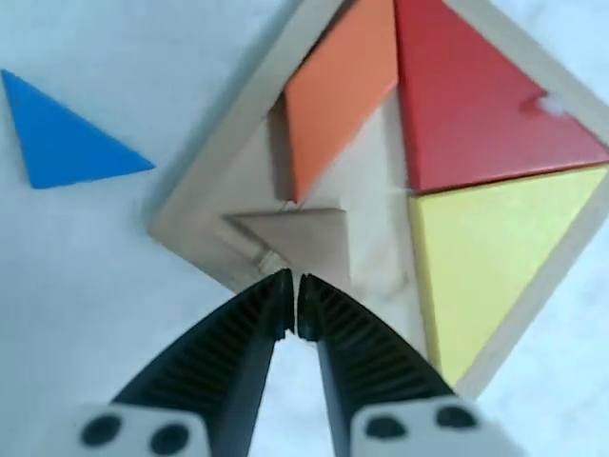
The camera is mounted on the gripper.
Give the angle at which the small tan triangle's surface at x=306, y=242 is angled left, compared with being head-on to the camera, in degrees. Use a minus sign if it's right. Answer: -5
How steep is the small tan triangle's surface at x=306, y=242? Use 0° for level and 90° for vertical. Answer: 2 deg.
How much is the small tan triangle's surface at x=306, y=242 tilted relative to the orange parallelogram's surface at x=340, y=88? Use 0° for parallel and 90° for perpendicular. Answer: 1 deg.
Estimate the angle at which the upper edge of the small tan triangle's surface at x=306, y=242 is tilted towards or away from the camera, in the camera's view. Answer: 9 deg towards.
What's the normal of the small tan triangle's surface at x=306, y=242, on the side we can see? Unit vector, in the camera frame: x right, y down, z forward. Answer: [0.07, 0.12, -0.99]
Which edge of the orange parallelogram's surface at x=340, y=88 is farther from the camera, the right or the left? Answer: Right.
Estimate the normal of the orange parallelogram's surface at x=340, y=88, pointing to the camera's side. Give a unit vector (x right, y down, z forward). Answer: [0.09, 0.14, -0.99]
